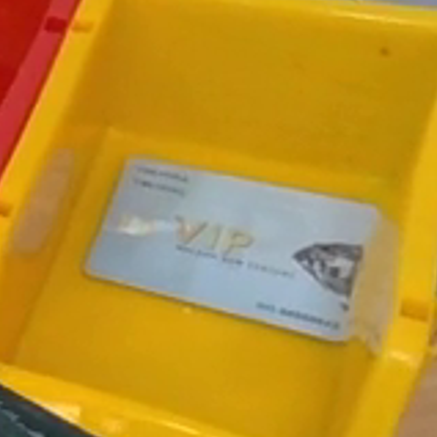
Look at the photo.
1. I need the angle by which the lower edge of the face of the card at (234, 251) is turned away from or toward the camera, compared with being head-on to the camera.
Toward by 35°.
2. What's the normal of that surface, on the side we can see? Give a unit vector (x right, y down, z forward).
x=0.13, y=-0.59, z=-0.80
